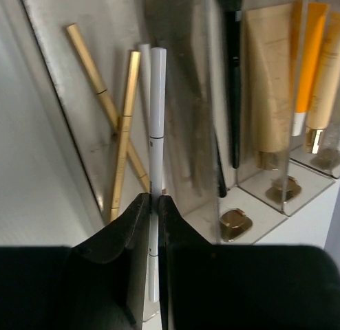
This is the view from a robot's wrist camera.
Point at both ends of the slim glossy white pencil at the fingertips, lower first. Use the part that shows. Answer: (151,301) and (159,47)
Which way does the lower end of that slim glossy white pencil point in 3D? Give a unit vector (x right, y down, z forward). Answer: (-0.05, 0.91, 0.42)
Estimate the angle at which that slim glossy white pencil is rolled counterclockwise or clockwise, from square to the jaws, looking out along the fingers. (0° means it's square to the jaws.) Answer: CW by 2°.
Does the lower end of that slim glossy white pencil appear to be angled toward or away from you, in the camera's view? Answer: Away.
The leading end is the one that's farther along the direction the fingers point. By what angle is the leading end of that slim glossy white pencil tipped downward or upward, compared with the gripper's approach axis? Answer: Up by 65°.
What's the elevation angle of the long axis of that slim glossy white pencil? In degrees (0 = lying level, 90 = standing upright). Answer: 0°.
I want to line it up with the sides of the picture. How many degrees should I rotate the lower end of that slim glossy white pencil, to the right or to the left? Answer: Turn it right by 2°.
